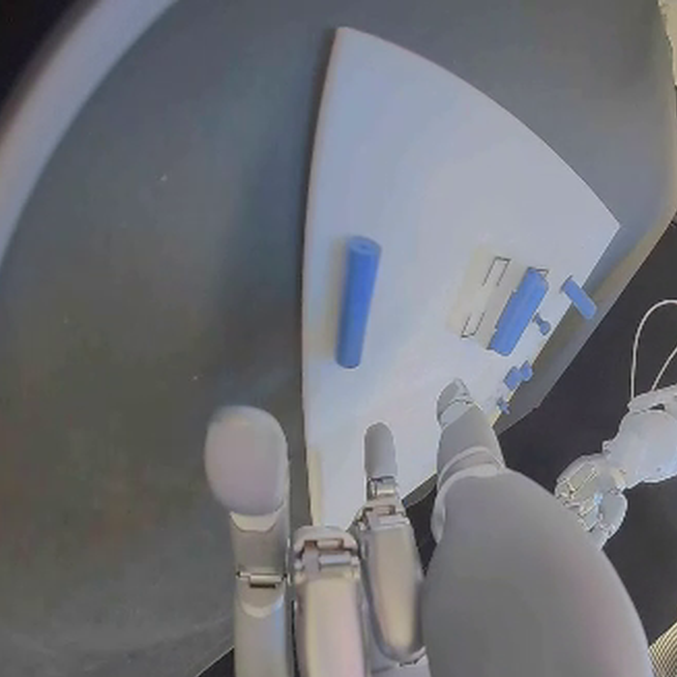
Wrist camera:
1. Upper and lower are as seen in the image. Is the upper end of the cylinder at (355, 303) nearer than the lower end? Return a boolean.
true
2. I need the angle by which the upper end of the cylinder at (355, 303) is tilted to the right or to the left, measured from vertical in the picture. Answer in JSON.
{"direction": "right", "degrees": 7}
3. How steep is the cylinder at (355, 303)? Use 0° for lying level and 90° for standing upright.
2 degrees
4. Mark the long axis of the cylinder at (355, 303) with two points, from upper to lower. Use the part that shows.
(364, 237) and (348, 368)
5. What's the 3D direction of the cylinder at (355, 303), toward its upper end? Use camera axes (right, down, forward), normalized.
(0.07, -0.81, -0.58)
